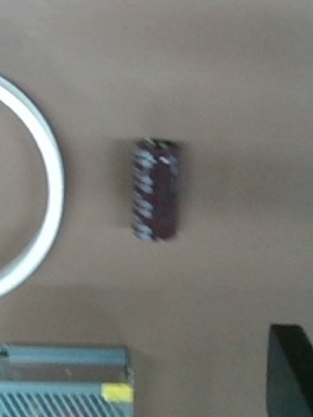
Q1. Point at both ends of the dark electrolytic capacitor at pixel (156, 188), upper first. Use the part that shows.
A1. (156, 138) and (155, 239)

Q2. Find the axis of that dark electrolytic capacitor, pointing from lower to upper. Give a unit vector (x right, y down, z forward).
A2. [0.01, -0.96, -0.27]

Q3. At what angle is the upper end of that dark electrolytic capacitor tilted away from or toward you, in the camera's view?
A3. Toward me by 14°.

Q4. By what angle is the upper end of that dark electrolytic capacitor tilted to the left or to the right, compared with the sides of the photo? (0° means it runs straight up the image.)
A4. To the right by 1°.

